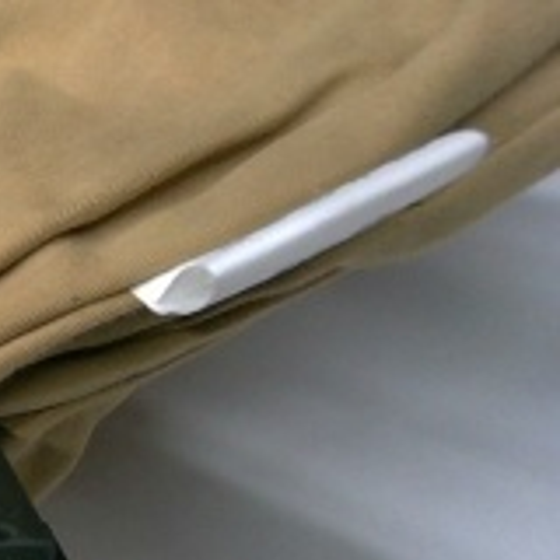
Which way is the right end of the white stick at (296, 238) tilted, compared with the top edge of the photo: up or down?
Up
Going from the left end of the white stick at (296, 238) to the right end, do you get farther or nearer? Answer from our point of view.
Farther
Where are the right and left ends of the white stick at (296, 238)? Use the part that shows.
(490, 141) and (145, 315)
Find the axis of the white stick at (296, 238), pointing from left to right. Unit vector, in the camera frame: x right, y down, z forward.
x=0.80, y=-0.43, z=0.41
